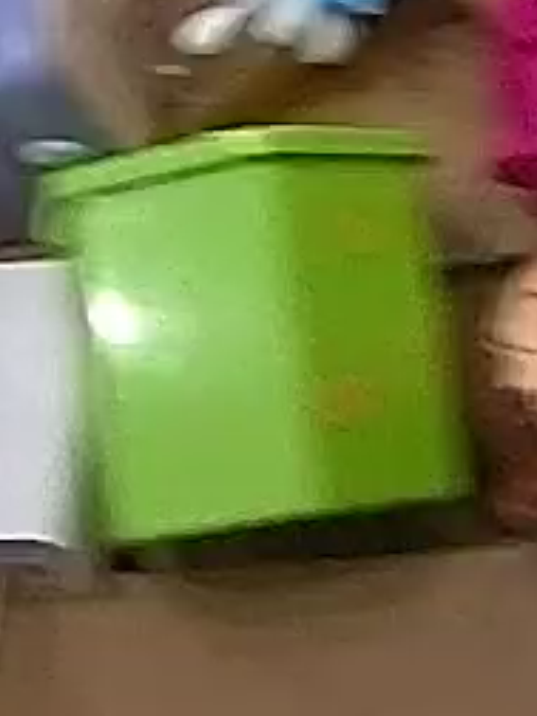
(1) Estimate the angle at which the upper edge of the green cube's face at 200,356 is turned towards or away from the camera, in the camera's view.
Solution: Away from the camera by 2°.
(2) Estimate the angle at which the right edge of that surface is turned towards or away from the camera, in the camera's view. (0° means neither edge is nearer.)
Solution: Towards the camera by 19°.
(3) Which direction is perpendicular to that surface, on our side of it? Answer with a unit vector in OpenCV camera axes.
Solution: [-0.29, -0.04, -0.95]
